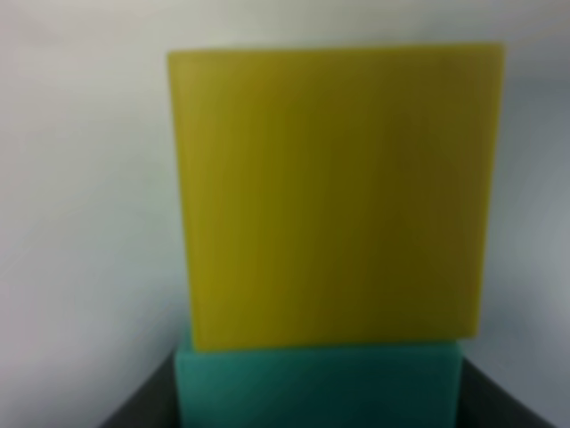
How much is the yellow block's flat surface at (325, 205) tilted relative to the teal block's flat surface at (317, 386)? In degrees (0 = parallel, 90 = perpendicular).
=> 5 degrees.
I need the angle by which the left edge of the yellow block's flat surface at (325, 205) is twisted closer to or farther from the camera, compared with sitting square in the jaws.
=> 1 degree closer.
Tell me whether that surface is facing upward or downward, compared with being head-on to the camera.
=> Down.
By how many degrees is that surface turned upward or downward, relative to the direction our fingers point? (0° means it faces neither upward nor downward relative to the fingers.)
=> 2 degrees up.
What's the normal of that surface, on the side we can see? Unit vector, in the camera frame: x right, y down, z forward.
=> [0.04, 0.35, -0.94]
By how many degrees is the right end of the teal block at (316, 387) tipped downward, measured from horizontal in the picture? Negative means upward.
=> 0
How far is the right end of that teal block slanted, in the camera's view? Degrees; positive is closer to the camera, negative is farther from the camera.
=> -3
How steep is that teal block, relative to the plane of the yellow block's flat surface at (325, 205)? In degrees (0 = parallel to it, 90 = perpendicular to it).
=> 3 degrees.
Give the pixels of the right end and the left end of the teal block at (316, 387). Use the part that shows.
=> (463, 388) and (173, 386)
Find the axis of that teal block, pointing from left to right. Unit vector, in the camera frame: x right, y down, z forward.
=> [1.00, 0.01, 0.00]
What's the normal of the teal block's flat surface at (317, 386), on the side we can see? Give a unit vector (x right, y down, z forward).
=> [0.00, 0.27, -0.96]
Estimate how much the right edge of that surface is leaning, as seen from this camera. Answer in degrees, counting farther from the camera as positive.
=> 3
